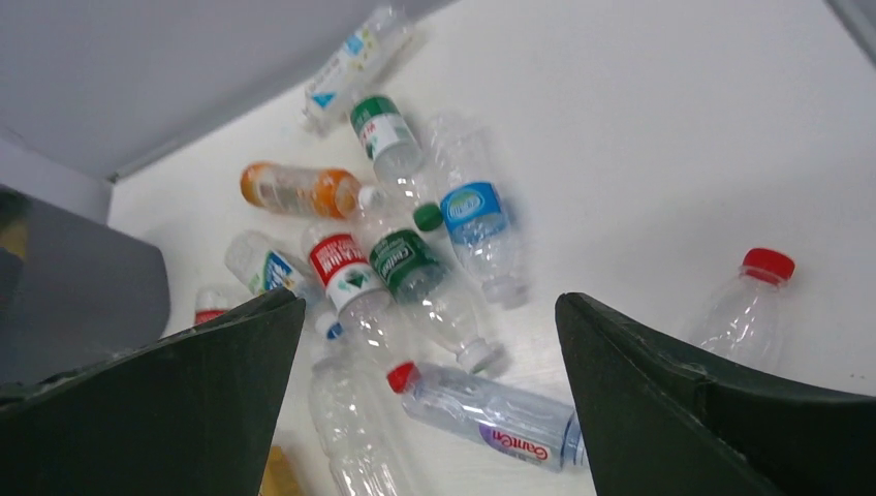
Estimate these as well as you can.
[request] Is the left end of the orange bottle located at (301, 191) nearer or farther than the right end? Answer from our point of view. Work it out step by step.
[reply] Ends: left (240, 183); right (358, 198)
Axis, right to left (right, down, forward): [-0.87, -0.15, 0.47]
Result: farther
